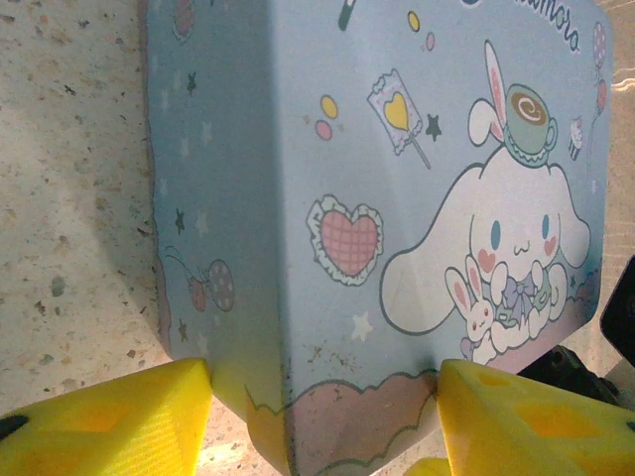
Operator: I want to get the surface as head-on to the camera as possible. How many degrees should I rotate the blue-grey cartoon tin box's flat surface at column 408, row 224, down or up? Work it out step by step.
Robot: Normal (right, down, forward): x=0.61, y=0.07, z=-0.79
Result: turn it up by 5 degrees
